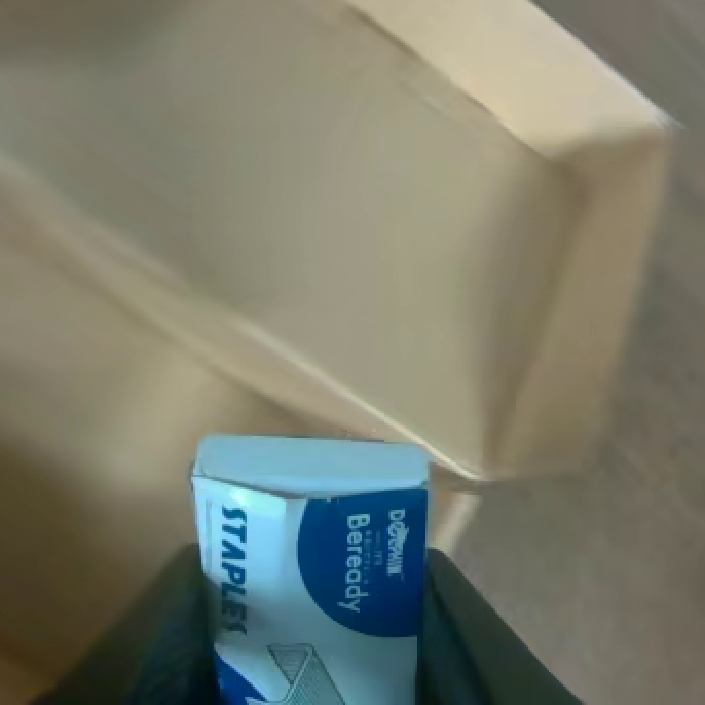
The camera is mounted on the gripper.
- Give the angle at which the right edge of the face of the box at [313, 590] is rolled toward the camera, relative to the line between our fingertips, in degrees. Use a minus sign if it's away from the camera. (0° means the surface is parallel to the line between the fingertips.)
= -2
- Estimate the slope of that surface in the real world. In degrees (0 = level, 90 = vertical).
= 23°.
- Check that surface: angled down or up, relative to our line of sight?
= Down.
